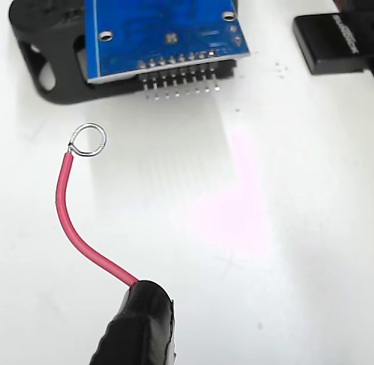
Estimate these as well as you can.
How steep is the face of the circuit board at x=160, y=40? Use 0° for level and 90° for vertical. 1°
